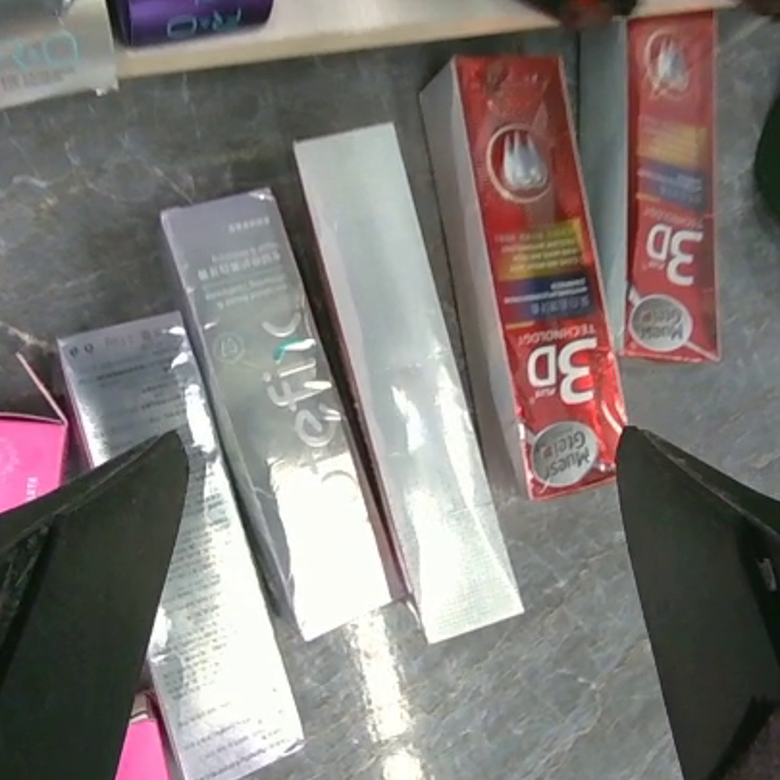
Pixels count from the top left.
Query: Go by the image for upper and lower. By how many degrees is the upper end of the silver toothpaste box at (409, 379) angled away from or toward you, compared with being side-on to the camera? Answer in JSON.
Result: {"direction": "toward", "degrees": 1}
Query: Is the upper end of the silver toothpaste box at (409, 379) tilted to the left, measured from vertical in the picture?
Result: yes
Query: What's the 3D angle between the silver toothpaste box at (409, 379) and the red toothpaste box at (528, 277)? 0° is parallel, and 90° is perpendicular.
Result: 5 deg
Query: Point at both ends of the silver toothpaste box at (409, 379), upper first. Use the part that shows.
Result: (345, 131) and (474, 631)
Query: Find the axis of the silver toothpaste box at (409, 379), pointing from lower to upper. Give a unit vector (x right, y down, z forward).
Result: [-0.25, -0.97, -0.02]
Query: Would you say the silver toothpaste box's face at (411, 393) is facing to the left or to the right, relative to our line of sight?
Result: right
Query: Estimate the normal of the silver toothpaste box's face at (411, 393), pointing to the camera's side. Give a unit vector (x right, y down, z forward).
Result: [0.14, -0.01, -0.99]
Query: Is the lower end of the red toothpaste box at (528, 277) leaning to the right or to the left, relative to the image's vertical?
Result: right
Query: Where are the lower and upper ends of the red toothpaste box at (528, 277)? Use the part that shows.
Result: (566, 494) and (488, 51)
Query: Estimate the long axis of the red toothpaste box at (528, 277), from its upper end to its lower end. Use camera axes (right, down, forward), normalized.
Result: [0.17, 0.98, 0.03]
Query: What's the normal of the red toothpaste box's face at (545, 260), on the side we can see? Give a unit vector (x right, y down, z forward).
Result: [0.28, -0.02, -0.96]
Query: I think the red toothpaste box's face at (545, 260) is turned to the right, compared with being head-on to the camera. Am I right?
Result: yes
